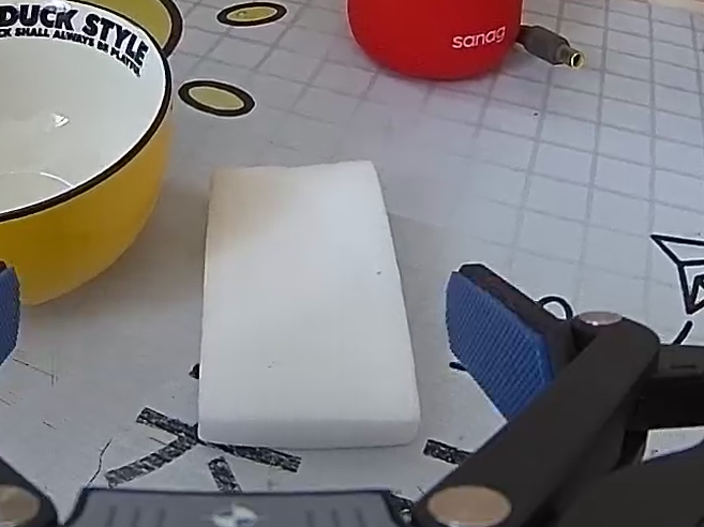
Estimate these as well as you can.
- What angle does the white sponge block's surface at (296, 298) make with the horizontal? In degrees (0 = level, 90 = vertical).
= 4 degrees.
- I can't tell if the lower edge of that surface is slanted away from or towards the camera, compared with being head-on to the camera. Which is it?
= Towards the camera.
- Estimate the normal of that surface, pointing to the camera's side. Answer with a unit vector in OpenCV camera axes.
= x=0.03, y=-0.63, z=-0.77
